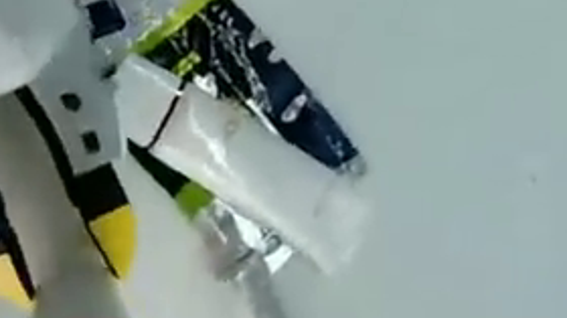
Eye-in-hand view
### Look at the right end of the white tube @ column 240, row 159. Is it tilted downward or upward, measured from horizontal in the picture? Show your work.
Ends: right column 360, row 246; left column 113, row 80
Result: Downward

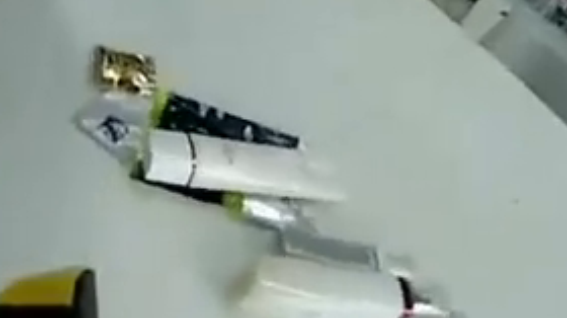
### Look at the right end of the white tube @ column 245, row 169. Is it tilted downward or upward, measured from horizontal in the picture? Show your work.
Ends: right column 345, row 182; left column 146, row 153
Result: Downward

